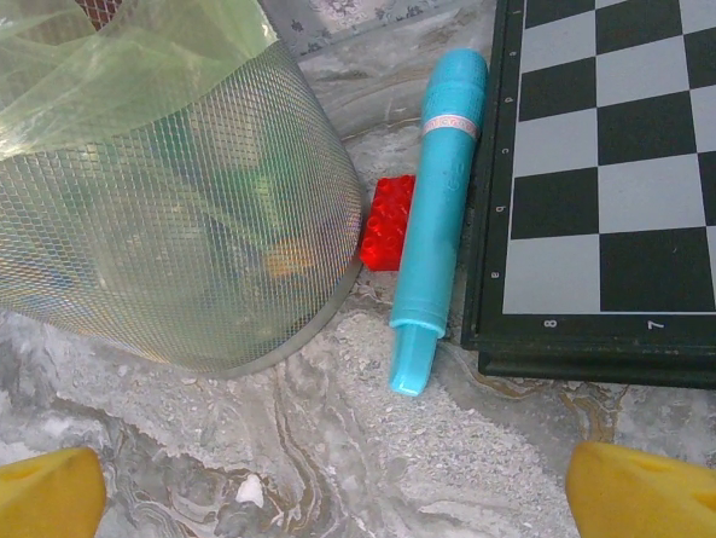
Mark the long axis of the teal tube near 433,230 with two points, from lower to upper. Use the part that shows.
406,394 and 462,48

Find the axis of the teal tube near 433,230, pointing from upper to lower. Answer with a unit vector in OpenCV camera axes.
(-0.19, 0.91, -0.36)

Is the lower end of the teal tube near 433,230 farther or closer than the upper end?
closer

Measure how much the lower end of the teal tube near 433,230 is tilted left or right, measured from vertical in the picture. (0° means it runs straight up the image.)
9 deg left

